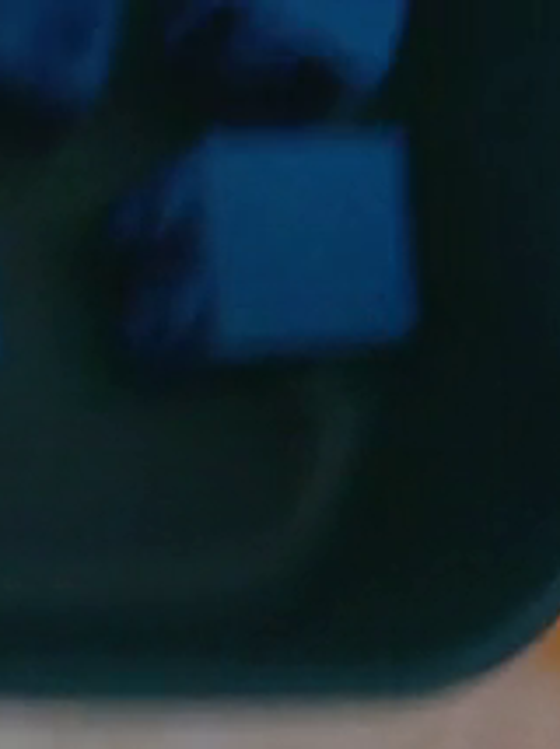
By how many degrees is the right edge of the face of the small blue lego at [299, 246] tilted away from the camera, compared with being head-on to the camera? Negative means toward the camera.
31

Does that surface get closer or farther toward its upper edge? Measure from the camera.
farther

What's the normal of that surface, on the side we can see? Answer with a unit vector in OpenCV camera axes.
[0.50, -0.16, -0.85]

